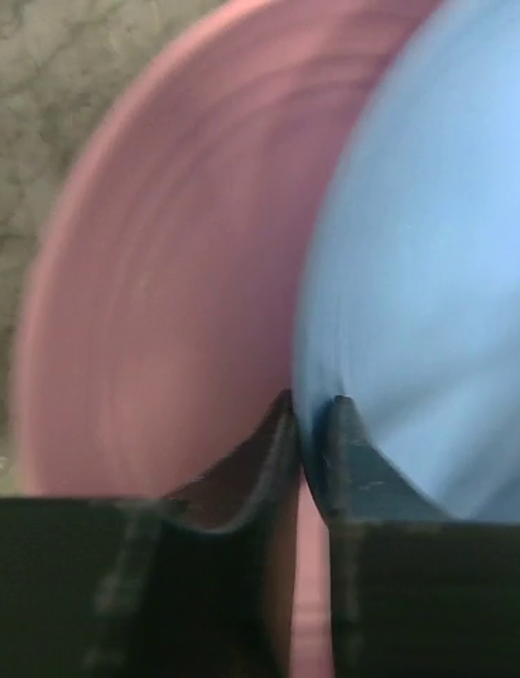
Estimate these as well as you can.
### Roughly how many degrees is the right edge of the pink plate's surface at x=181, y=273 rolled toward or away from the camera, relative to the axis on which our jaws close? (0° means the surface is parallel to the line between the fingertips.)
Away by 27 degrees.

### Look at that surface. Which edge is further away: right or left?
Right.

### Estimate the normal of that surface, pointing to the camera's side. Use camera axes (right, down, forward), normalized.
[0.31, 0.14, -0.94]

